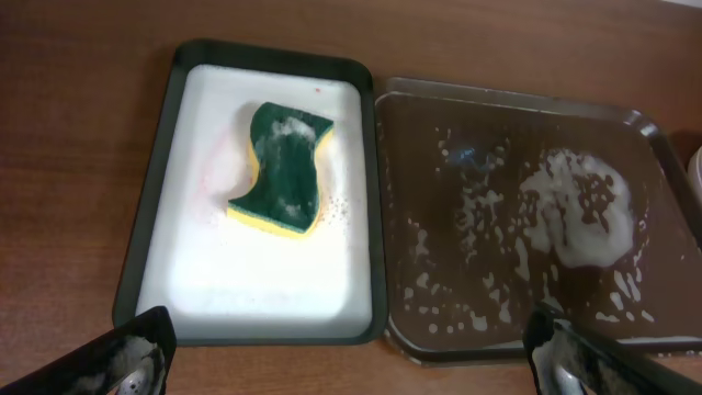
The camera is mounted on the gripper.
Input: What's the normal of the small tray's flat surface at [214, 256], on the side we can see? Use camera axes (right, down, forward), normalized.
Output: [0.21, -0.42, -0.88]
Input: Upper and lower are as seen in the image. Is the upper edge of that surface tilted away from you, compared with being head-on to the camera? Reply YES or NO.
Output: YES
